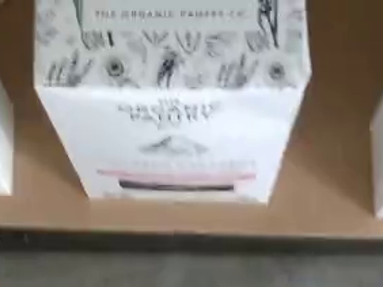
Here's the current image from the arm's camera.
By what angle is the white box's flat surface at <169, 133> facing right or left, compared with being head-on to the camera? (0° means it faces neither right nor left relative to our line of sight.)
3 degrees left
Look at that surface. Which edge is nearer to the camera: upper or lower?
the upper edge
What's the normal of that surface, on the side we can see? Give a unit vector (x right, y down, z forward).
[-0.01, 0.94, -0.35]
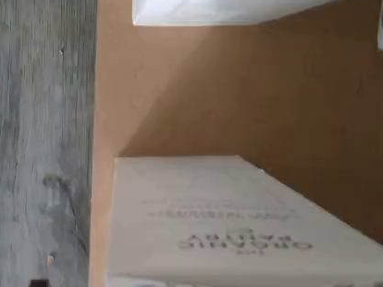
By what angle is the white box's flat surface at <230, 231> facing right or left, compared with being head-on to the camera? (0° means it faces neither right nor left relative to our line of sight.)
1 degree left
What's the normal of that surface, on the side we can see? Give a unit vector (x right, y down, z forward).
[-0.02, -0.99, -0.11]
